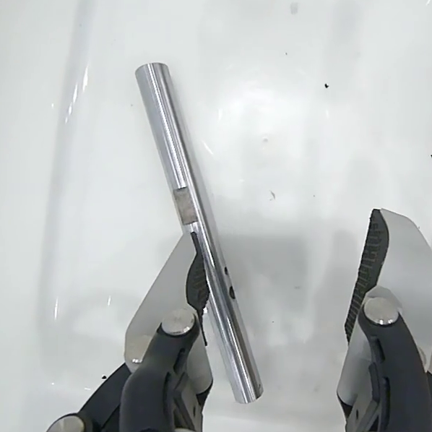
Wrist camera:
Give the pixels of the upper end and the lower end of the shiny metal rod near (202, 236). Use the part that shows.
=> (147, 64) and (253, 400)
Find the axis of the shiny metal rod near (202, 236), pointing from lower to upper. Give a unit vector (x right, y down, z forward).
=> (-0.28, -0.96, -0.02)
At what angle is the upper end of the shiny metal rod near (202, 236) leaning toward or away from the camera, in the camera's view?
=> Toward by 4°.
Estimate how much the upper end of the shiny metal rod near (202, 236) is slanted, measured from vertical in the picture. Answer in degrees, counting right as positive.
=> -17
